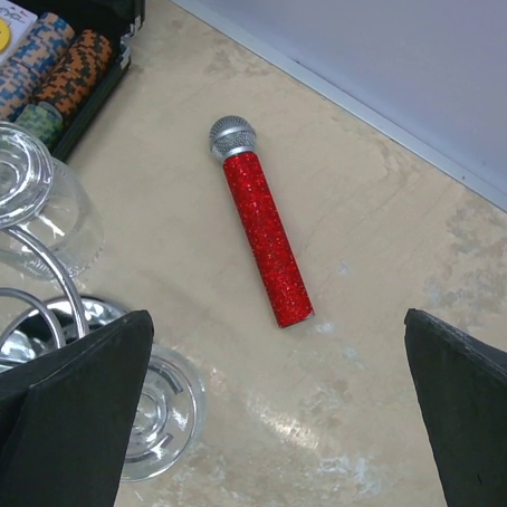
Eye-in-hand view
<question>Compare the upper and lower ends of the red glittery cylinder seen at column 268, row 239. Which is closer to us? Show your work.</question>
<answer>Ends: upper column 238, row 154; lower column 297, row 322
Axis, lower to upper (right, down, forward): [-0.32, -0.93, 0.20]
Result: lower</answer>
